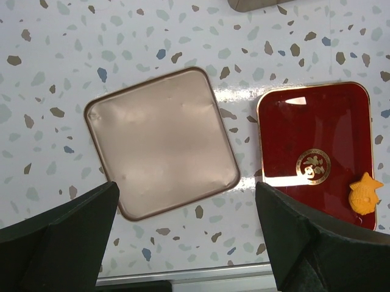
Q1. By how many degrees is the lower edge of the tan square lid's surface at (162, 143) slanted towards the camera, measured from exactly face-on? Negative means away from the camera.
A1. -3

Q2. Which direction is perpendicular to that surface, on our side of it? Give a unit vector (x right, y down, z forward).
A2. (0.03, 0.06, -1.00)

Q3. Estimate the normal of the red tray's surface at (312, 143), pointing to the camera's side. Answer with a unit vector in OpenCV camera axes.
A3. (0.03, 0.06, -1.00)

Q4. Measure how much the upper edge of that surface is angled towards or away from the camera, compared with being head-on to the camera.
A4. towards by 4 degrees

